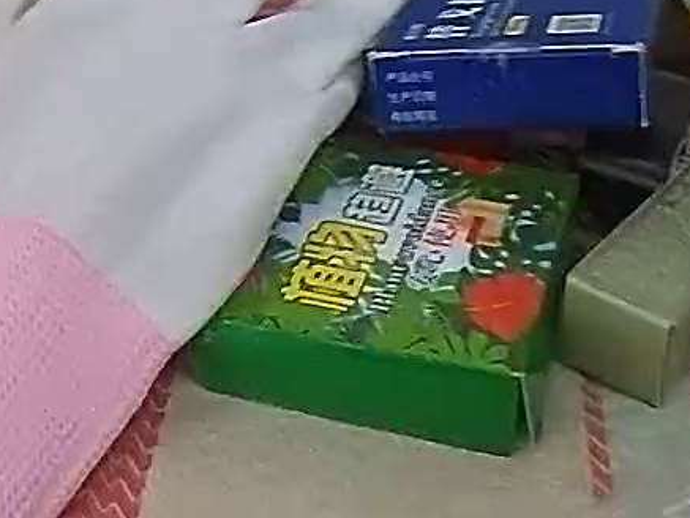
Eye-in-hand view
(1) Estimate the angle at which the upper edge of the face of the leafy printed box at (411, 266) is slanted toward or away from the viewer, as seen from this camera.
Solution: Away by 50 degrees.
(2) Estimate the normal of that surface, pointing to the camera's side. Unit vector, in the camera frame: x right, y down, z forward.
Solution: (-0.03, -0.77, -0.64)
